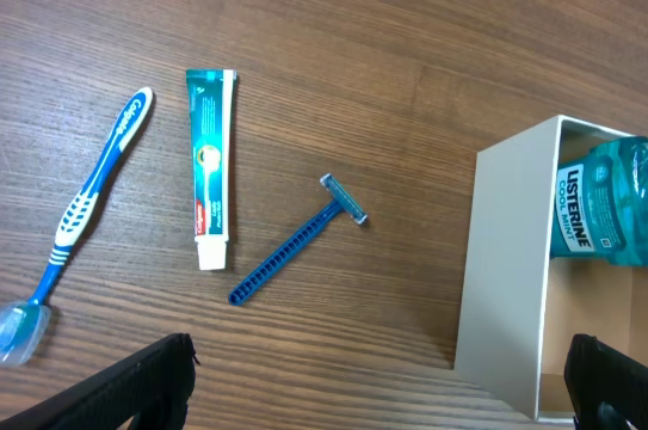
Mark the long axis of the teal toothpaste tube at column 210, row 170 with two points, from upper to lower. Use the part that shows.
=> column 209, row 67 and column 212, row 269
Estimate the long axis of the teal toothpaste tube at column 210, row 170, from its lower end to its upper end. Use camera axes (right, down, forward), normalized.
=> [-0.07, -0.98, 0.19]
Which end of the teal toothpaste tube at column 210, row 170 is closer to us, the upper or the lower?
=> Lower.
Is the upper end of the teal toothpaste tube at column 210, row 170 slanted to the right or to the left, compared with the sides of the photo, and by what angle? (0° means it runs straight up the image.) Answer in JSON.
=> {"direction": "left", "degrees": 1}
